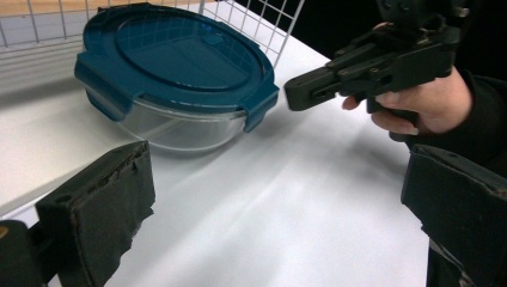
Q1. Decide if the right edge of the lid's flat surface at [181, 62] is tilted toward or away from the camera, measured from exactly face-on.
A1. away from the camera

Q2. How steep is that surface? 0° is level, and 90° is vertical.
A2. 4°

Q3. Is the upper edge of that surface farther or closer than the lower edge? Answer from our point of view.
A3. farther

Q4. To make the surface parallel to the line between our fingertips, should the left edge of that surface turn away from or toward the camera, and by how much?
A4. turn it 18° away from the camera

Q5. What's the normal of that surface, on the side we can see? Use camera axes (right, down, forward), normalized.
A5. (0.31, -0.63, -0.71)

